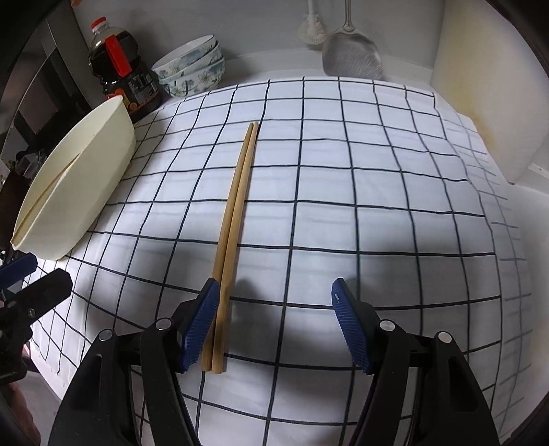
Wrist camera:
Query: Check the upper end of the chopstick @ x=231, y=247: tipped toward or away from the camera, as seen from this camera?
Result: away from the camera
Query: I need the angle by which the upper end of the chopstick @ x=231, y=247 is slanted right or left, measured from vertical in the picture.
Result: 9 degrees right
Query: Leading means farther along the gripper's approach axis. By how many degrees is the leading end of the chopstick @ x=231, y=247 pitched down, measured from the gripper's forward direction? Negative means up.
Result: -48
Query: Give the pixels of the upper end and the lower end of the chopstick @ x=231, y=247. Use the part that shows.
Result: x=257, y=122 and x=217, y=373
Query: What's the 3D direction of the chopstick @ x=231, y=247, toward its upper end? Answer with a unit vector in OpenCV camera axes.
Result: (0.07, -0.87, 0.50)
